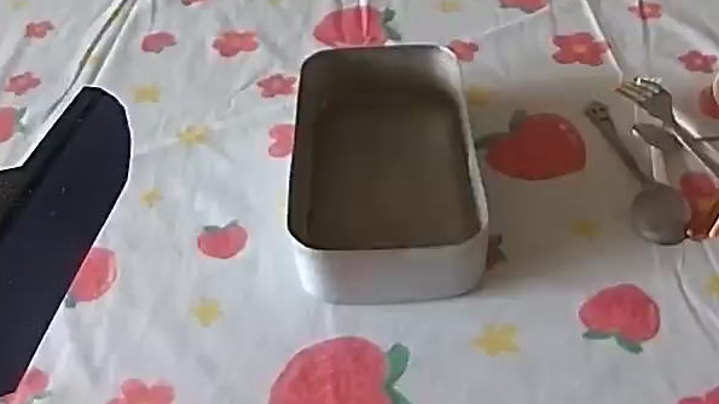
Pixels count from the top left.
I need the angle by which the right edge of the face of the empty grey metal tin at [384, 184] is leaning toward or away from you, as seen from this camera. Toward me by 3°
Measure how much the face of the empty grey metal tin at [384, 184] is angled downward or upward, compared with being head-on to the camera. Upward by 44°
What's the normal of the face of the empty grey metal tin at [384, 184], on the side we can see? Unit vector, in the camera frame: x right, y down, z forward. [-0.06, -0.68, -0.73]
